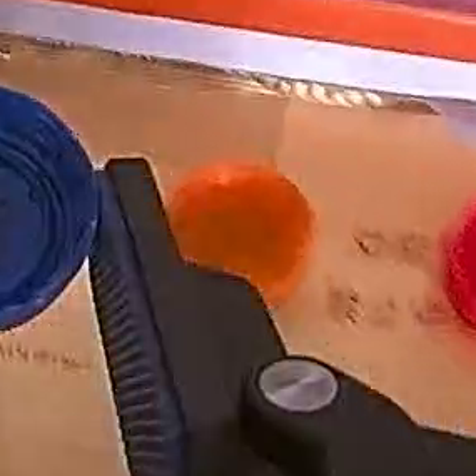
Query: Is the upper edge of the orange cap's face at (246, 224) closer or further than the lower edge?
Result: Further
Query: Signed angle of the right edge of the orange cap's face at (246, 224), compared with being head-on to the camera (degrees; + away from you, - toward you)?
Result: -6
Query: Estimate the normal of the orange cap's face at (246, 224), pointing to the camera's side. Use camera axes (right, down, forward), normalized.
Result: [-0.10, -0.25, -0.96]
